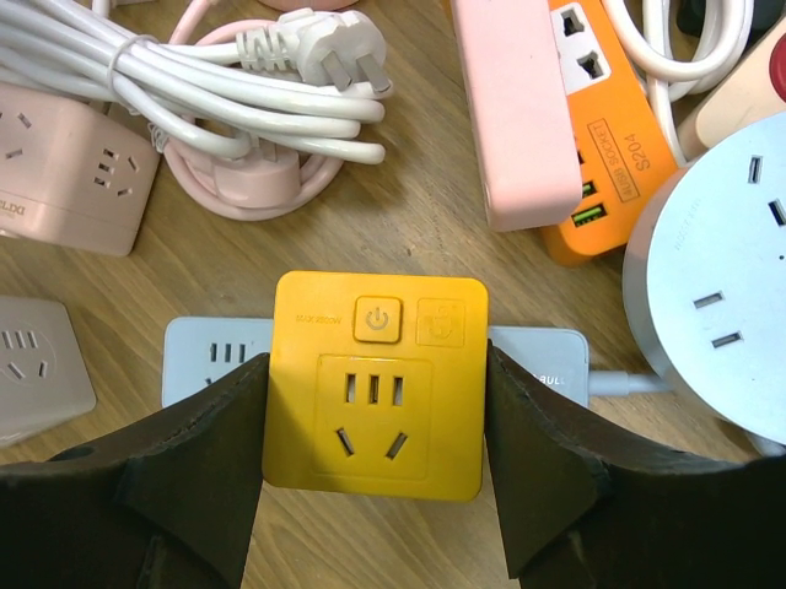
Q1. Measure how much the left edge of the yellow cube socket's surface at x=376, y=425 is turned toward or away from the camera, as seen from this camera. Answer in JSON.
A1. {"direction": "away", "degrees": 4}

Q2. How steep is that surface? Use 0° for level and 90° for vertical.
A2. 5 degrees.

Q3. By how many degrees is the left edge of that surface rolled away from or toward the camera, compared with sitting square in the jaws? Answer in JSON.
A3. {"direction": "away", "degrees": 1}

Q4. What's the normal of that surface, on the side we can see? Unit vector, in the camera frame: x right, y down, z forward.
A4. x=-0.03, y=-0.04, z=-1.00

